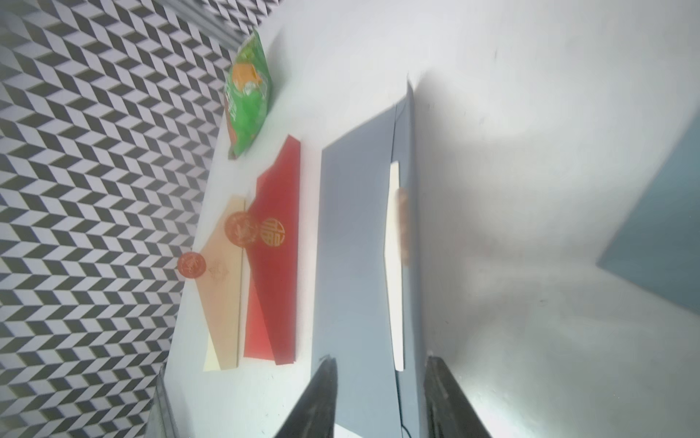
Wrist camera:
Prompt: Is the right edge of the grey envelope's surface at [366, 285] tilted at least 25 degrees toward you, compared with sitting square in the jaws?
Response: Yep.

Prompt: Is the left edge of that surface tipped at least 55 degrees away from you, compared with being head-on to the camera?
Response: Nope.

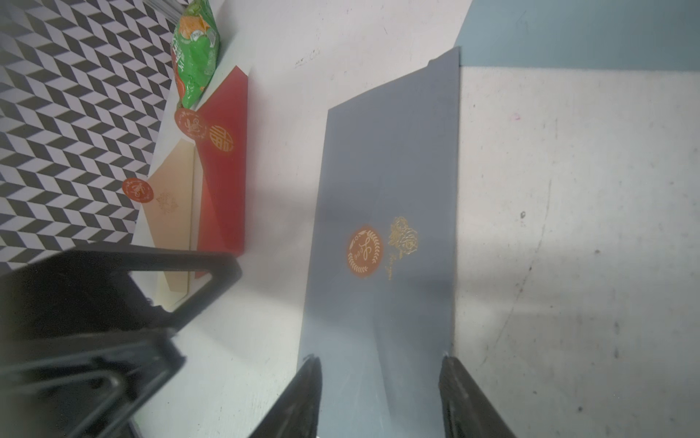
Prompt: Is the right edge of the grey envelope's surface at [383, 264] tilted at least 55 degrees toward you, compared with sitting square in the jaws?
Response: Nope.

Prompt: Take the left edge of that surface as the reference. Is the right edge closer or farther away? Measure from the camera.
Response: Closer.

